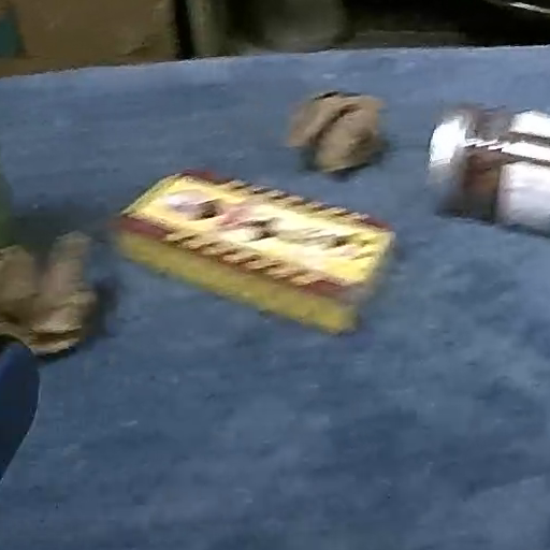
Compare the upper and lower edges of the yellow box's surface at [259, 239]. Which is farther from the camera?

upper

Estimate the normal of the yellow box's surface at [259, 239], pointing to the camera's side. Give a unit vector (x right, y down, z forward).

x=-0.04, y=-0.75, z=-0.66

